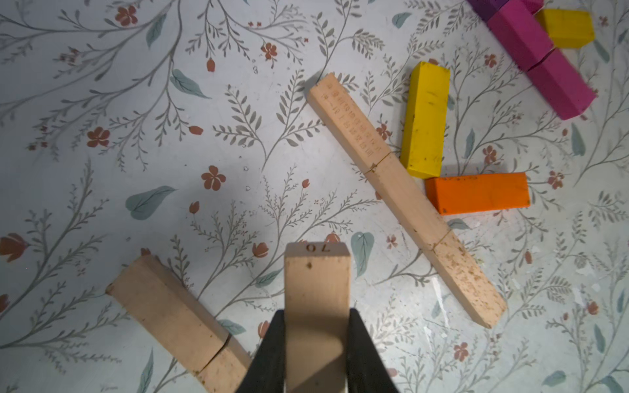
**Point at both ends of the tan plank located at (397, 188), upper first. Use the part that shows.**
(317, 82) and (497, 324)

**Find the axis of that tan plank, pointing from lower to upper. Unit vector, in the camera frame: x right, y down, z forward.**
(-0.63, -0.78, -0.02)

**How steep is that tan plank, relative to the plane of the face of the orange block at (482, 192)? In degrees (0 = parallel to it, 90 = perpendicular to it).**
1 degree

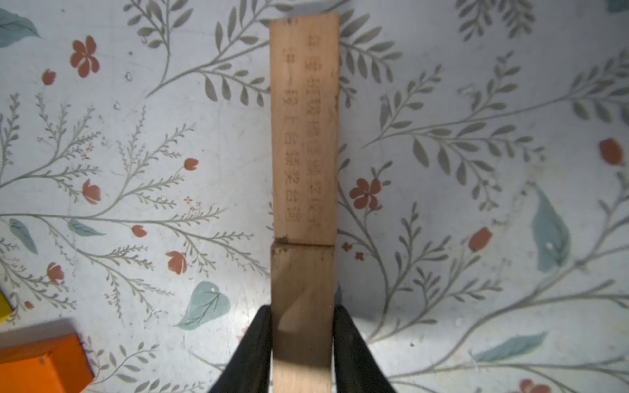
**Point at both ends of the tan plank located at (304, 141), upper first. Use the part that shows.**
(300, 14) and (307, 245)

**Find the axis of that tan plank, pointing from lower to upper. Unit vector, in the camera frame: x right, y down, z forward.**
(-0.02, -0.99, -0.14)

